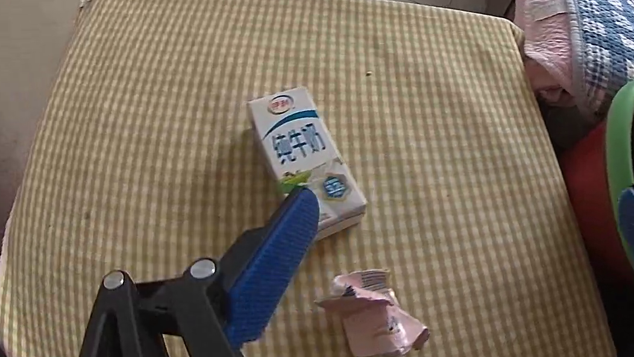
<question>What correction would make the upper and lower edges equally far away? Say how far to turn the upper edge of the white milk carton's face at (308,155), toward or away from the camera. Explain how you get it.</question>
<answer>Normal (right, down, forward): [0.07, -0.41, -0.91]
Result: Turn it 27 degrees toward the camera.</answer>
